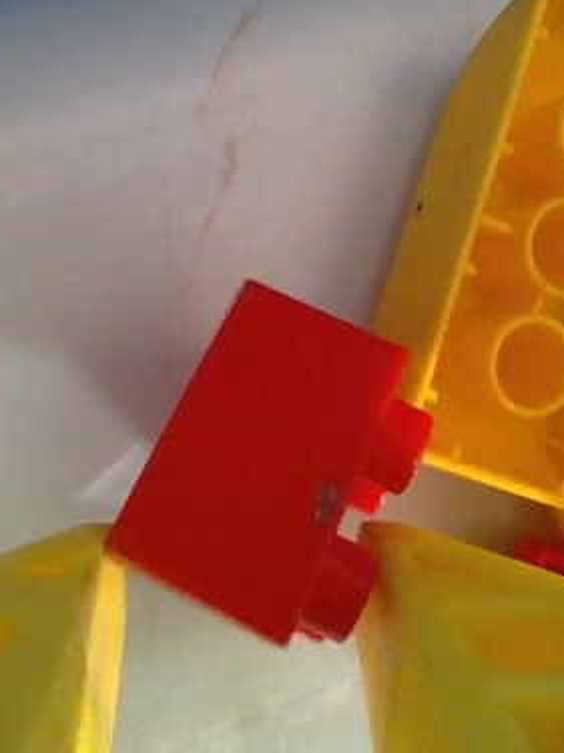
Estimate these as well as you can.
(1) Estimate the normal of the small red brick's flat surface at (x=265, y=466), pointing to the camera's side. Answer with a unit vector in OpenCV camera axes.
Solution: x=0.01, y=-0.08, z=-1.00
